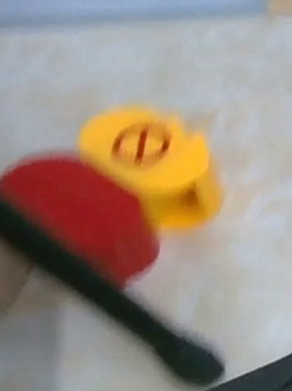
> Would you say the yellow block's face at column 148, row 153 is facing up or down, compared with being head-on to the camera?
Up.
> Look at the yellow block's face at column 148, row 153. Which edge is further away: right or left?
The left edge.
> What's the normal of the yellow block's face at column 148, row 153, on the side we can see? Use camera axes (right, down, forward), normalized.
(-0.25, -0.58, -0.77)
